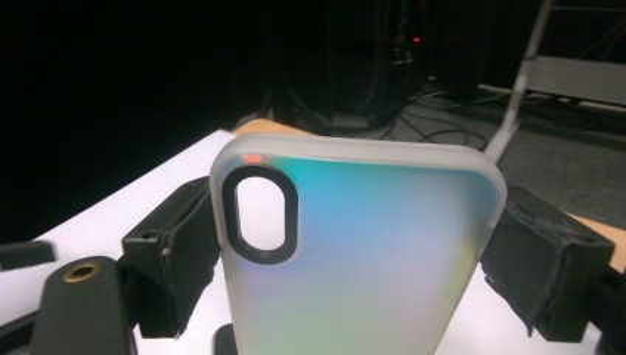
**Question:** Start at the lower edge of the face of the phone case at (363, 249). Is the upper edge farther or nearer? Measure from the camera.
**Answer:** Nearer.

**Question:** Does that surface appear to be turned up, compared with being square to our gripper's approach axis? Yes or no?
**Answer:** No.

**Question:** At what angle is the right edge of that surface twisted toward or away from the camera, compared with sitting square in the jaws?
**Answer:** Toward by 3 degrees.

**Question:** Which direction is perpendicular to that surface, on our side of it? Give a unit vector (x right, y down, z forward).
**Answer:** (-0.05, 0.49, -0.87)

